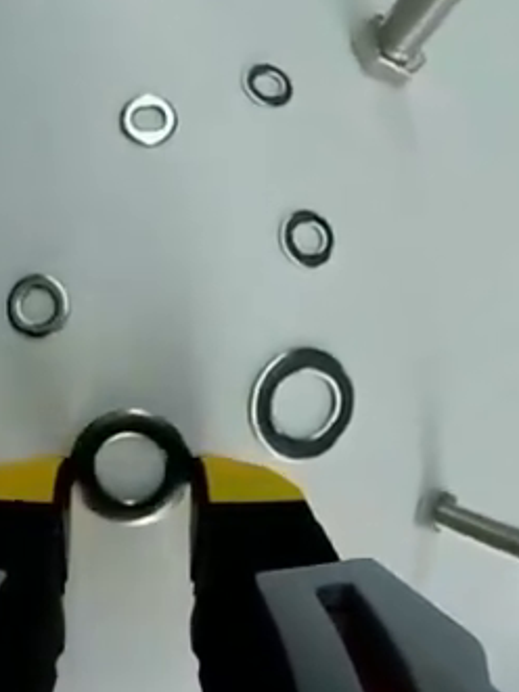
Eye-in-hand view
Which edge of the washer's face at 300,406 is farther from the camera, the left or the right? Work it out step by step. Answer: Normal (right, down, forward): x=0.29, y=-0.03, z=-0.96
Result: The right edge
